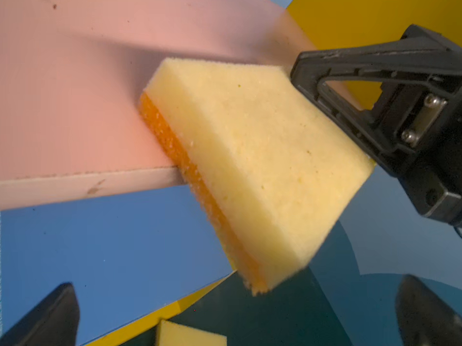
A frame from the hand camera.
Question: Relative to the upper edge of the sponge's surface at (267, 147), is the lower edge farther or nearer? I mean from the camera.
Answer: nearer

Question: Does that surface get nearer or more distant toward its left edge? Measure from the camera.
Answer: nearer

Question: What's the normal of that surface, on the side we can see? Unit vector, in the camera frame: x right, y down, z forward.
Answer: [0.59, -0.52, -0.62]

